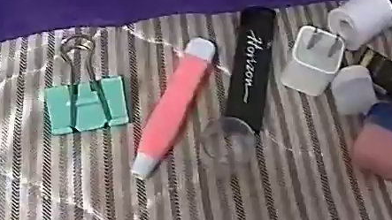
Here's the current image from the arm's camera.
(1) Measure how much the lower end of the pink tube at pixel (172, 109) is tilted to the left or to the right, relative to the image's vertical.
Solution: Left by 27 degrees
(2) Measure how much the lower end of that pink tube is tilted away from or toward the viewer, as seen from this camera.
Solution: Toward by 24 degrees
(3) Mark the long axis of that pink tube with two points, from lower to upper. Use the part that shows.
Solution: (137, 178) and (206, 39)
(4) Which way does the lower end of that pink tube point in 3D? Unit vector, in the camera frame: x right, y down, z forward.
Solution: (-0.38, 0.83, -0.42)
